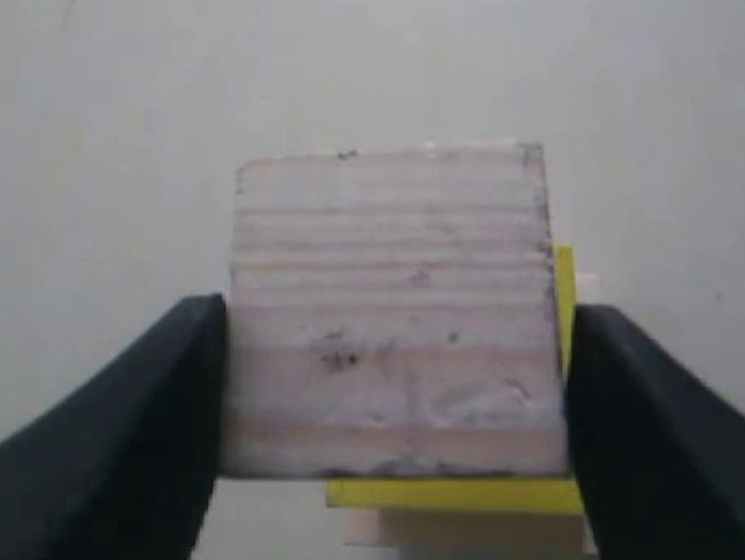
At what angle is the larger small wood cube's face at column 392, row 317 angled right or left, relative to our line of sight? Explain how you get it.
Normal (right, down, forward): x=-0.20, y=-0.19, z=-0.96
Result: Left by 11°.
